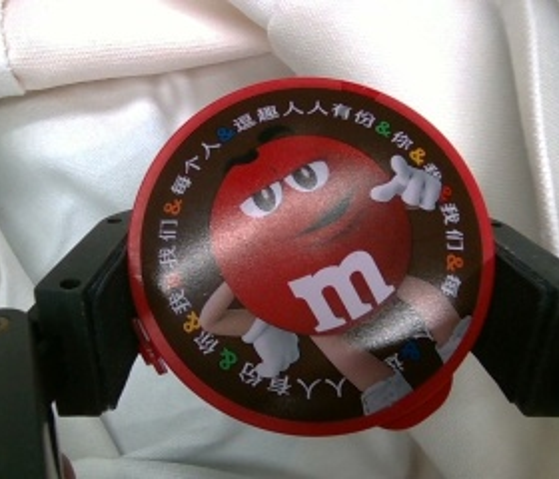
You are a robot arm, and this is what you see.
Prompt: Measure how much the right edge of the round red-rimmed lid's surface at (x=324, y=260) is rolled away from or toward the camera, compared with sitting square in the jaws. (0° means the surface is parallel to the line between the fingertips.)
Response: 1 degree toward

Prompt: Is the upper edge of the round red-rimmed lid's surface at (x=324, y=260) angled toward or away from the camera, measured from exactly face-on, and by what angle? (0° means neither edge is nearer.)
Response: 6 degrees away

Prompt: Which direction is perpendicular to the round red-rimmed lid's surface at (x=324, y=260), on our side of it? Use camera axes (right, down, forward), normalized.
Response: (0.01, -0.16, -0.99)

